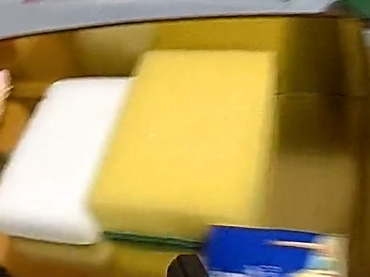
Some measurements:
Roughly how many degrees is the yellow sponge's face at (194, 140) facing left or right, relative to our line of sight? Left by 12°
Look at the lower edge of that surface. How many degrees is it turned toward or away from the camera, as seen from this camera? Toward by 41°
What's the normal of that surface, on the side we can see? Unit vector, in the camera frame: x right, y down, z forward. x=-0.17, y=-0.65, z=-0.74
